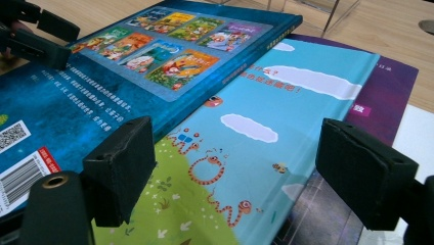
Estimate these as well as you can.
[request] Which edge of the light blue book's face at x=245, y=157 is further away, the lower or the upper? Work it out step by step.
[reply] Normal (right, down, forward): (-0.14, -0.68, -0.72)
Result: the upper edge
